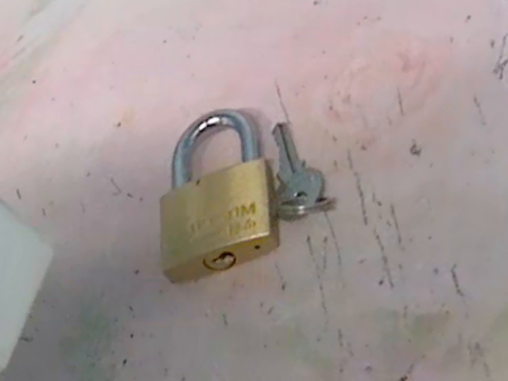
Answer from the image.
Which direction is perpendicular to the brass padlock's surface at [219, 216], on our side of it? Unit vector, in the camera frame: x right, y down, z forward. [-0.38, -0.54, -0.75]
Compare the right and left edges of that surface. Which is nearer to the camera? Right.
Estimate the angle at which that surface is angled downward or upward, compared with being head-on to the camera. Up by 35 deg.
